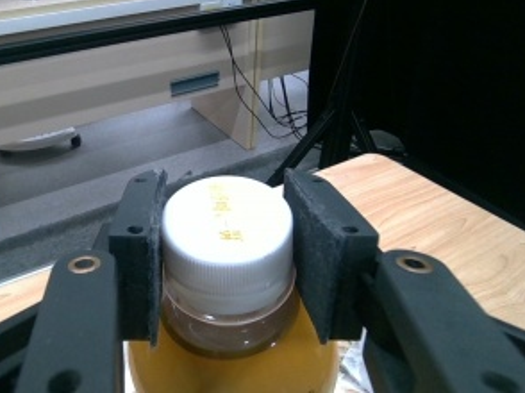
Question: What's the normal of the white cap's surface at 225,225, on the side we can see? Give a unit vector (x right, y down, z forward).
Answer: x=0.10, y=-0.80, z=-0.59

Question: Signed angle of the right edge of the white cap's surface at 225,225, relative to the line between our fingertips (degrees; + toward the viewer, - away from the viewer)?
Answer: 1

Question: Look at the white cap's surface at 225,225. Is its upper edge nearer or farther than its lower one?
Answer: Farther.

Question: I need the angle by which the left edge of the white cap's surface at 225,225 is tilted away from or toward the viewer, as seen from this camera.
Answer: 4 degrees toward the viewer.

